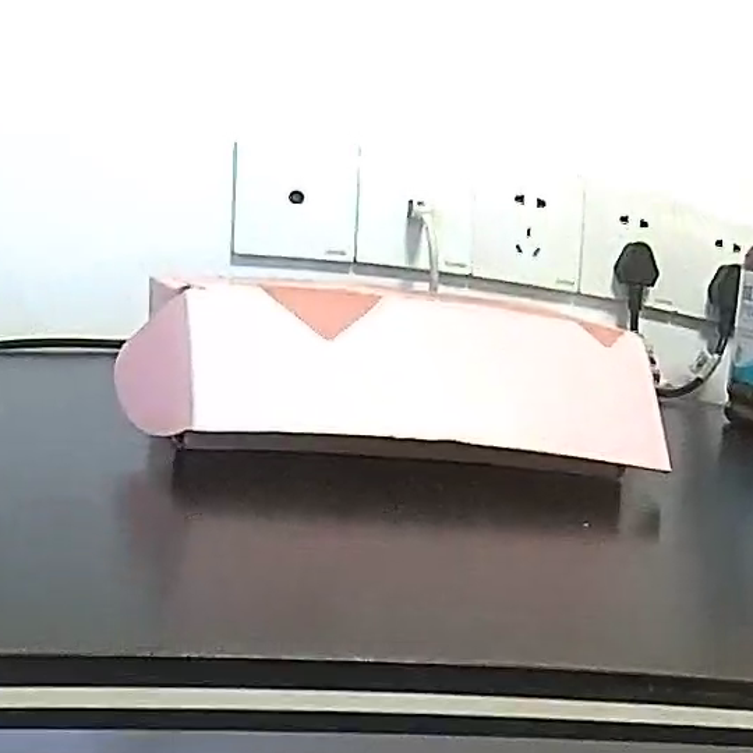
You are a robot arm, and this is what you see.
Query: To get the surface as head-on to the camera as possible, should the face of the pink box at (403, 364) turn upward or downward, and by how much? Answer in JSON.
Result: {"turn": "down", "degrees": 17}
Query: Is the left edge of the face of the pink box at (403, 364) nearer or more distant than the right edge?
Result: Nearer
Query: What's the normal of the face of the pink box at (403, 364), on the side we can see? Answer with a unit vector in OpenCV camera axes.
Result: x=0.28, y=-0.27, z=-0.92
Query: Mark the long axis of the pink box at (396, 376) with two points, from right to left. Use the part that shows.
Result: (674, 412) and (115, 364)
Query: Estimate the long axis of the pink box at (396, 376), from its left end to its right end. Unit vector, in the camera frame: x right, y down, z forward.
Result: x=0.96, y=0.06, z=0.27
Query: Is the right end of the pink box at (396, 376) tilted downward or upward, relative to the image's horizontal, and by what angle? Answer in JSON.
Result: {"direction": "down", "degrees": 5}
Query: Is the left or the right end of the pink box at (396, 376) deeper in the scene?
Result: The right end
